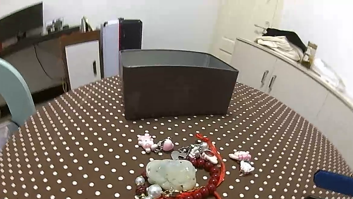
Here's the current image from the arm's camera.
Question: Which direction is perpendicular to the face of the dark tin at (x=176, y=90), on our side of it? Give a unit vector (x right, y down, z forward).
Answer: [0.31, 0.45, -0.84]

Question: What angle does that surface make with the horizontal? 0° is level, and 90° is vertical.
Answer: 90°

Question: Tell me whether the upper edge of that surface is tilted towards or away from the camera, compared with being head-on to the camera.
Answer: towards the camera

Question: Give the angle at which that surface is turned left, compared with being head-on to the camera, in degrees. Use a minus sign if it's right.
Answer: -20

